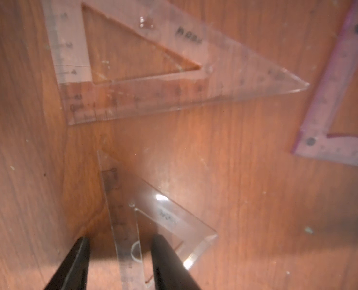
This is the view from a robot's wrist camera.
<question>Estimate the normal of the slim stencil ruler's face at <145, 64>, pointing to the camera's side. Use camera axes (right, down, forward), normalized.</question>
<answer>(0.34, 0.24, -0.91)</answer>
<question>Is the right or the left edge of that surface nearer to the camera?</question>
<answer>Left.</answer>
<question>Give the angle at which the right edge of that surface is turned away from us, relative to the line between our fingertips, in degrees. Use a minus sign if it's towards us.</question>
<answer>2</answer>
